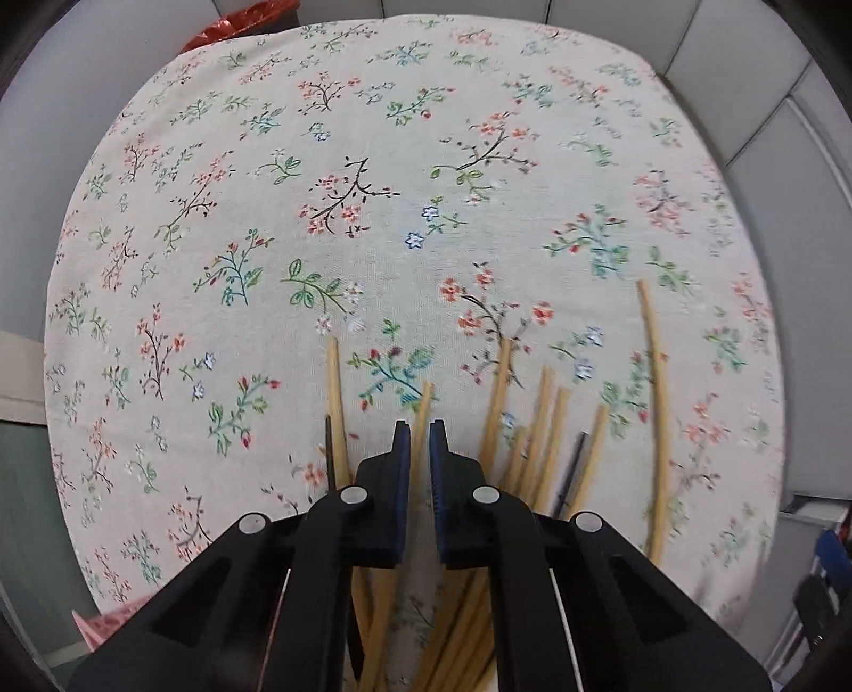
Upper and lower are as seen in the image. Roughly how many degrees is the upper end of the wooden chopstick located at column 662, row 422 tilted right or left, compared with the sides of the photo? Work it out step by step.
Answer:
Ends: upper column 641, row 278; lower column 652, row 566
Result: 2° left
